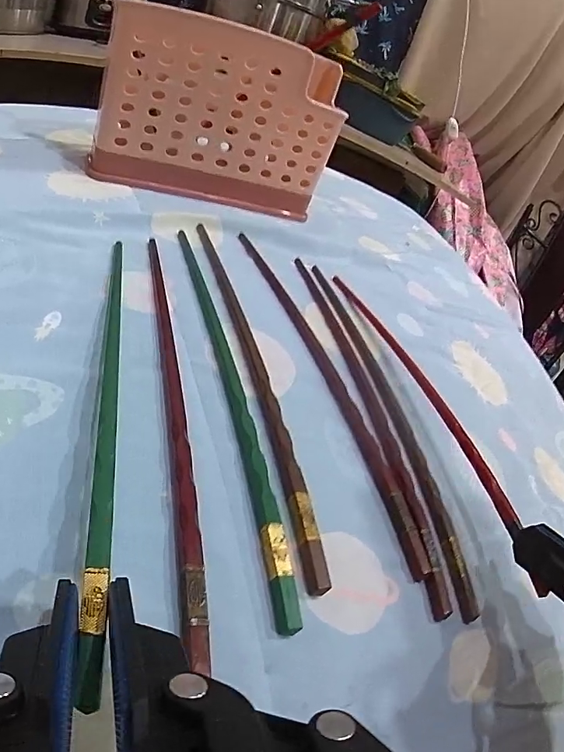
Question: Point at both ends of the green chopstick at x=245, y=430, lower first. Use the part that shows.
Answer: x=291, y=634 and x=179, y=231

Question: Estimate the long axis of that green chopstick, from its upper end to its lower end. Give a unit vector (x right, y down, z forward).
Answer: [0.28, 0.72, -0.63]

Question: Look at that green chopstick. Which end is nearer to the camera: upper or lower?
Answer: The lower end

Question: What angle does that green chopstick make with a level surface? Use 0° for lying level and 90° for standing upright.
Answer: 0°

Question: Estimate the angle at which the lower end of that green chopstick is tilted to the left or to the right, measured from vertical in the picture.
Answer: 16° to the right

